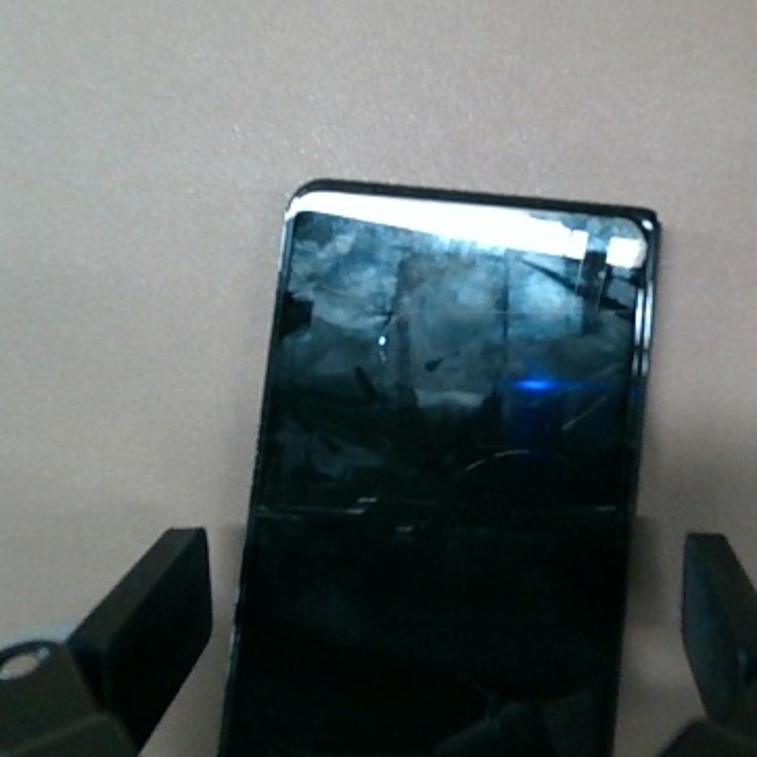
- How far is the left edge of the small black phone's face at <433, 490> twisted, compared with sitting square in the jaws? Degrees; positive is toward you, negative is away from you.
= -2
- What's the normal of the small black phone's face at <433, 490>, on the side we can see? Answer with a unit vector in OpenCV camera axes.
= (-0.19, 0.05, -0.98)
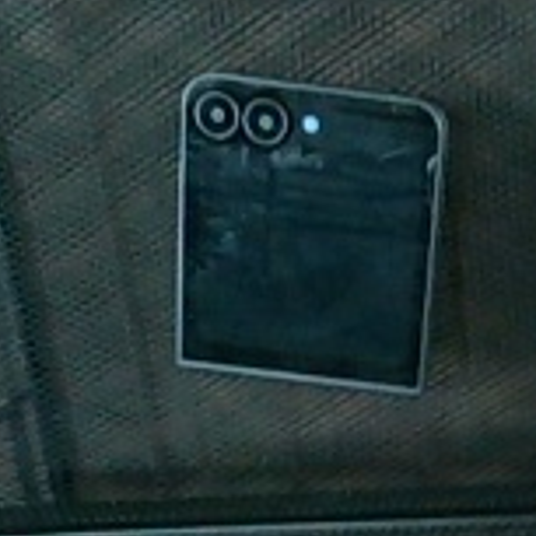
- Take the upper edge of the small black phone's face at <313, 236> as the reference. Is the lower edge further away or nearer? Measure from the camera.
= Further away
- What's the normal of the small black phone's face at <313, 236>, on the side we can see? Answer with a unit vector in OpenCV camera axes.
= (-0.25, 0.22, -0.94)
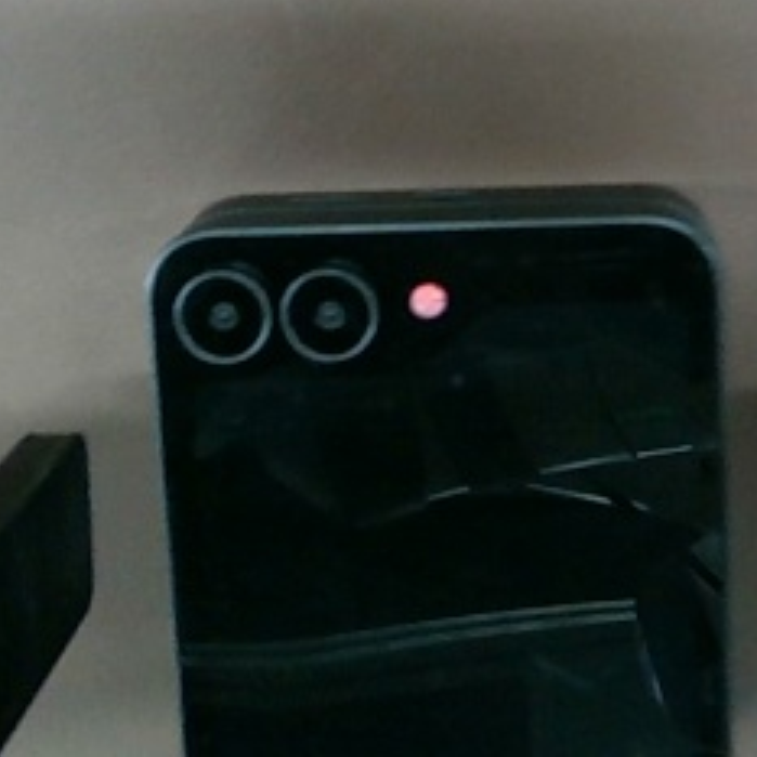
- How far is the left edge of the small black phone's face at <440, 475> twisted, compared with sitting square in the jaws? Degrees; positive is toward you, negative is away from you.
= 1
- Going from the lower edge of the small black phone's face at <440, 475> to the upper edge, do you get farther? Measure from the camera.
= No
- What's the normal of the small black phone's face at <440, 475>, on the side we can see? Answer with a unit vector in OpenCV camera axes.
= (-0.11, 0.37, -0.92)
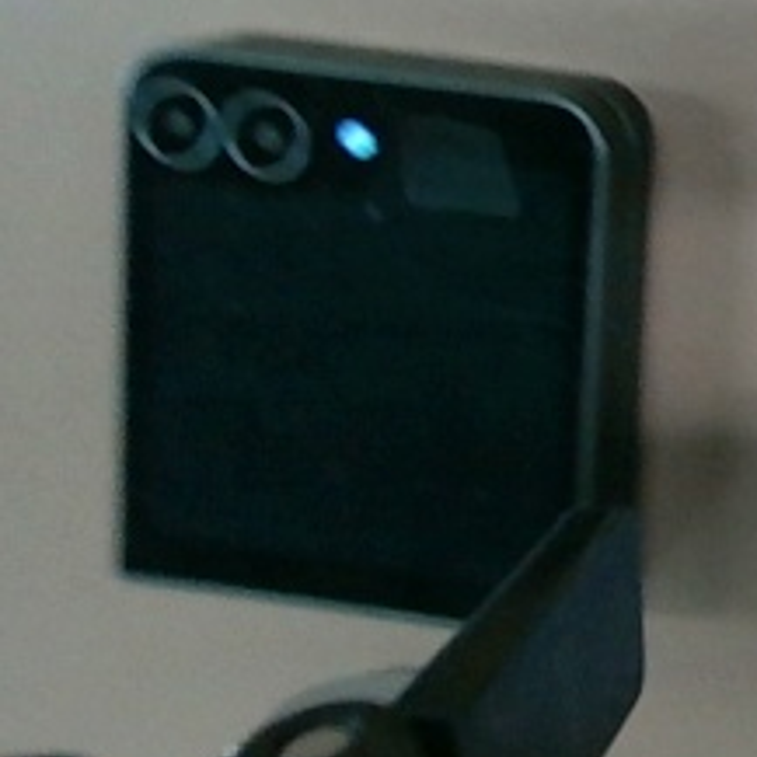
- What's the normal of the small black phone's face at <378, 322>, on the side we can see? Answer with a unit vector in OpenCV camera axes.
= (-0.53, 0.37, -0.76)
